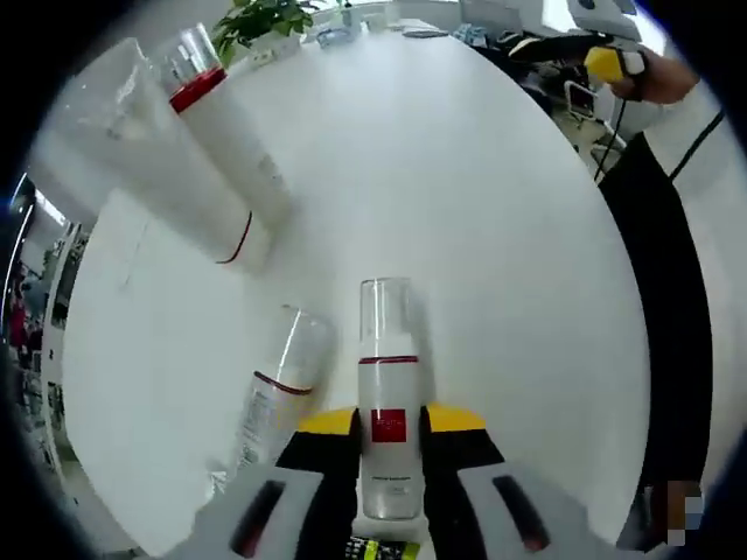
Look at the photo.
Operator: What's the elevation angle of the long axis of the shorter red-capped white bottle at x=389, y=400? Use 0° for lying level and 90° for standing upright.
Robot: 2 degrees
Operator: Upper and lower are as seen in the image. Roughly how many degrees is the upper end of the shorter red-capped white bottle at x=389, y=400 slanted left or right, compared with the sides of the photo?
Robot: 1 degree left
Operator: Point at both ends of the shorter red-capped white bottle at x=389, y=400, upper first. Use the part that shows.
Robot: x=387, y=278 and x=391, y=519
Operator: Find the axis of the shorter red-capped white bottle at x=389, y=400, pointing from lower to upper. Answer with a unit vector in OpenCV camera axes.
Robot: x=0.00, y=-0.93, z=0.36
